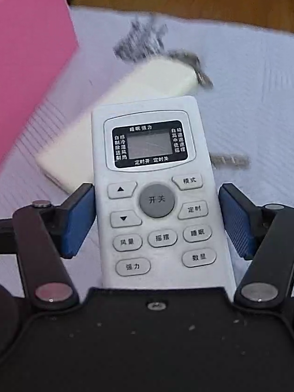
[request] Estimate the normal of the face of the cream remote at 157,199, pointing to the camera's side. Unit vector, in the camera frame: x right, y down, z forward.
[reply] [-0.02, -0.25, -0.97]
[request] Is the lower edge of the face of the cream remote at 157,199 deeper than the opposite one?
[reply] No
